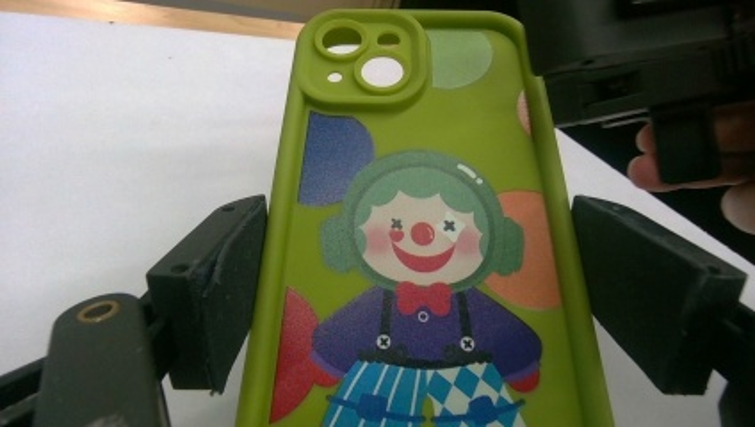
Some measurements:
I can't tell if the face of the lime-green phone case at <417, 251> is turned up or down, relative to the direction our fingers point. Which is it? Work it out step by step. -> Normal (right, down, forward): (0.00, -0.42, -0.91)
Fingers: (0.00, -0.32, 0.95)
Result: Up
